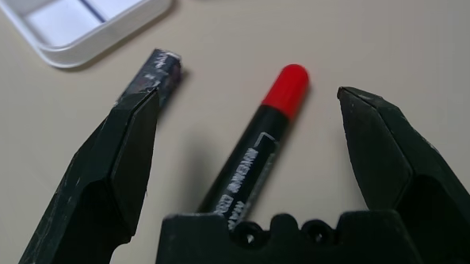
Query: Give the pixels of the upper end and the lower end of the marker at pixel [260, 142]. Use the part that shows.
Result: [300, 66] and [218, 224]
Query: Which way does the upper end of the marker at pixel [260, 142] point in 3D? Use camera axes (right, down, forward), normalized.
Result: [0.47, -0.80, 0.37]
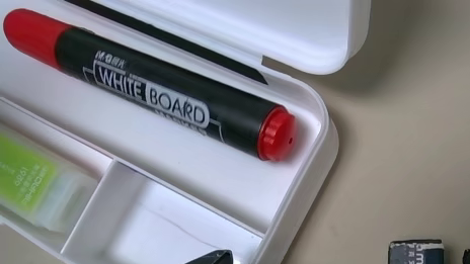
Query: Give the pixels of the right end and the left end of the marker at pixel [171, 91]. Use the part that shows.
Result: [294, 144] and [4, 19]
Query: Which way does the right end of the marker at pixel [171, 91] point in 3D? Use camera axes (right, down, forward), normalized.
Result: [0.81, 0.33, -0.49]
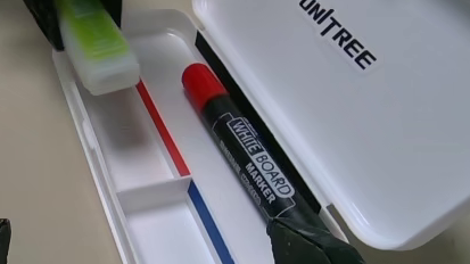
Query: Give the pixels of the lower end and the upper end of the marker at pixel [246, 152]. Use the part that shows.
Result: [307, 239] and [186, 67]
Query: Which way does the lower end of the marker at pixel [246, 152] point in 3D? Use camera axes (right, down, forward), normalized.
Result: [0.47, 0.66, -0.58]
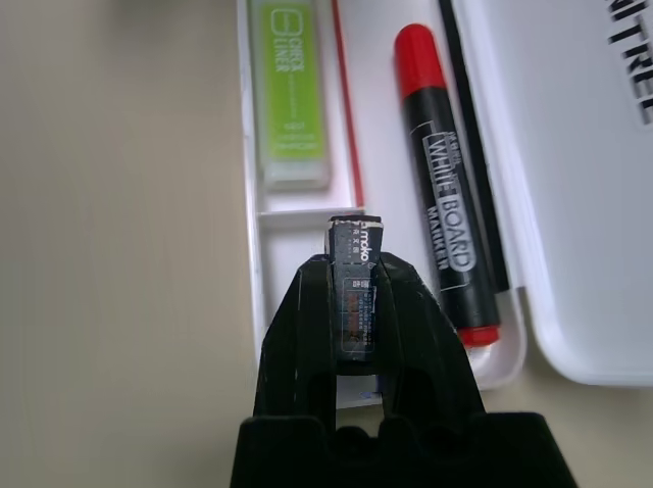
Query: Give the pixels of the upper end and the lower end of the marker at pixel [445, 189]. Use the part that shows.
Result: [409, 25] and [477, 346]
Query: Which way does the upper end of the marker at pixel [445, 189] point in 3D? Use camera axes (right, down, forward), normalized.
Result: [-0.12, -0.96, 0.24]
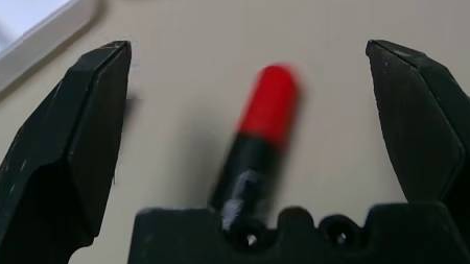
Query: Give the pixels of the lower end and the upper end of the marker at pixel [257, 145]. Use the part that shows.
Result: [222, 228] and [290, 68]
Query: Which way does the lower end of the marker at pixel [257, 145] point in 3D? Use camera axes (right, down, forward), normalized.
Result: [-0.40, 0.83, -0.39]
